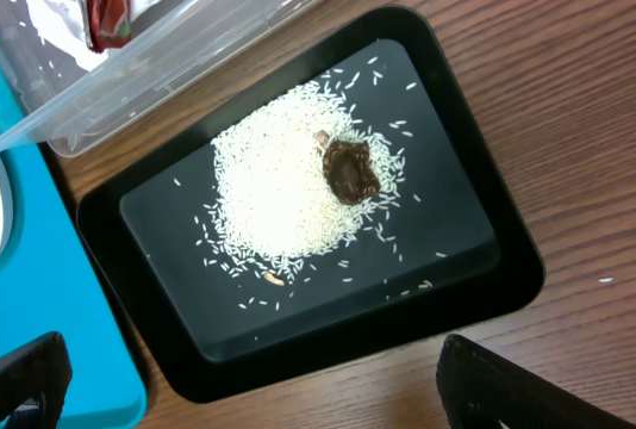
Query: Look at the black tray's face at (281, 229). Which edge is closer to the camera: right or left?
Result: right
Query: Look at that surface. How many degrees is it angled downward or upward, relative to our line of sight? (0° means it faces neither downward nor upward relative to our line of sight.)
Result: 17° down
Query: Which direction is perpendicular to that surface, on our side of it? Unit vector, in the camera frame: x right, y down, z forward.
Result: x=-0.13, y=0.26, z=-0.96
